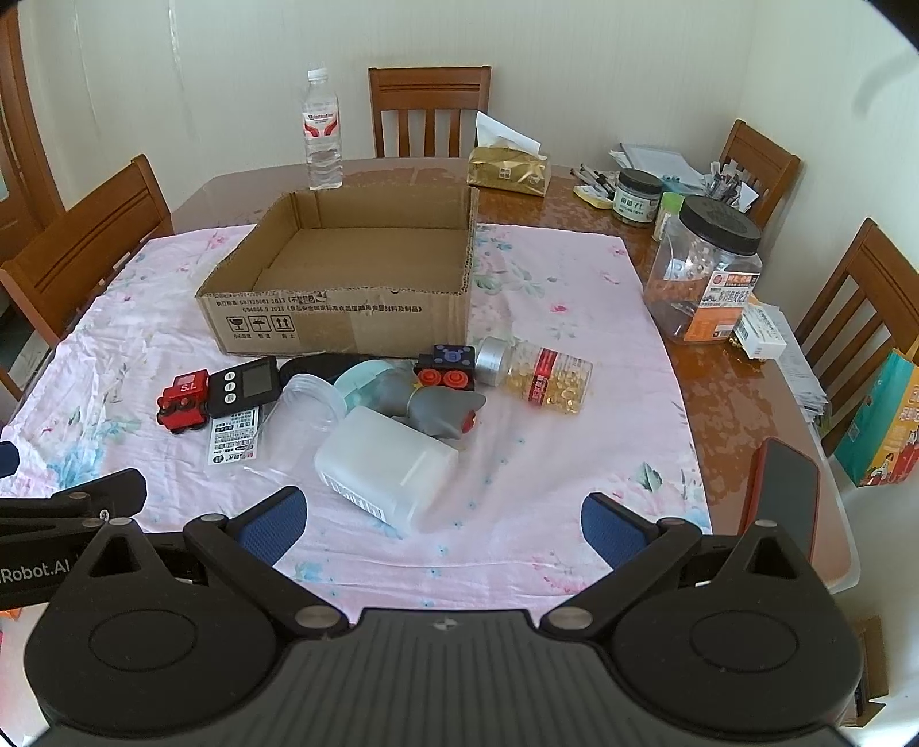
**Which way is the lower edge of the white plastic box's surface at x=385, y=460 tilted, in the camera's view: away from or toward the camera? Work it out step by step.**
Normal (right, down, forward): (-0.02, -0.64, -0.77)
Result: Toward the camera.

